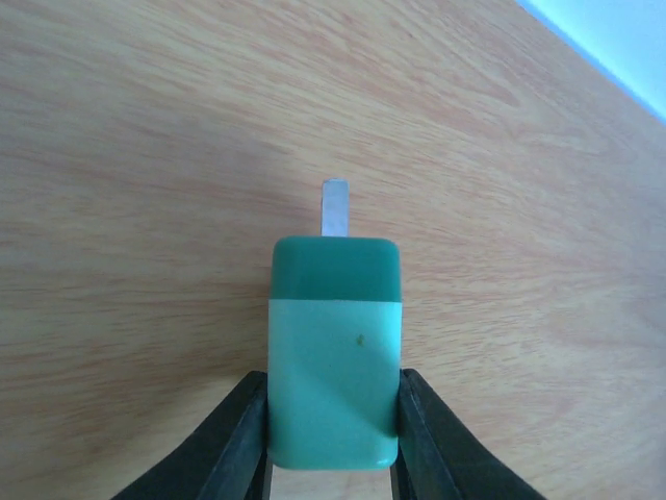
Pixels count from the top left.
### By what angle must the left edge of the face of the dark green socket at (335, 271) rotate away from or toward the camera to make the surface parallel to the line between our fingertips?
turn it away from the camera by 6 deg

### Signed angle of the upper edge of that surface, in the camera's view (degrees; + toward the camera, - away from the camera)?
-13

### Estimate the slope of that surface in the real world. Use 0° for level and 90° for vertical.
31 deg

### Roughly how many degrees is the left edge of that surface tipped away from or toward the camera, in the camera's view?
toward by 6 deg

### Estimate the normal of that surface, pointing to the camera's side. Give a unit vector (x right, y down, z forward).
(0.10, -0.28, -0.95)

